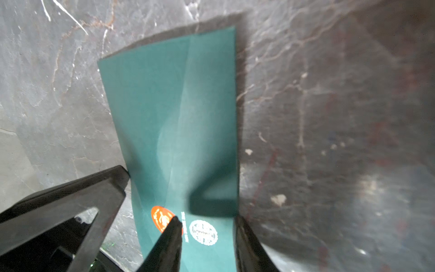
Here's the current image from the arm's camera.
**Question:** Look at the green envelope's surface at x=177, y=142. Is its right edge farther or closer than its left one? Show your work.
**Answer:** Normal (right, down, forward): x=-0.44, y=0.31, z=-0.84
Result: closer

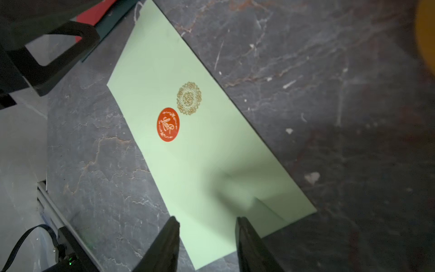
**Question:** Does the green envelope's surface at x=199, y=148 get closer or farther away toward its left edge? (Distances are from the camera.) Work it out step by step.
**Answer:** Normal (right, down, forward): x=-0.49, y=0.01, z=-0.87
Result: farther away

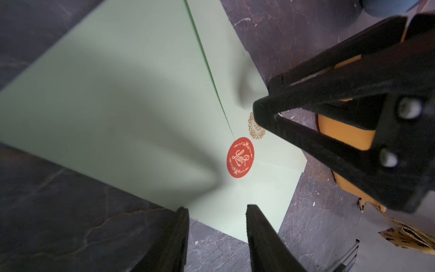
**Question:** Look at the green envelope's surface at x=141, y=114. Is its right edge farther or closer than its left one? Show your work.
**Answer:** Normal (right, down, forward): x=0.59, y=0.16, z=-0.79
Result: farther

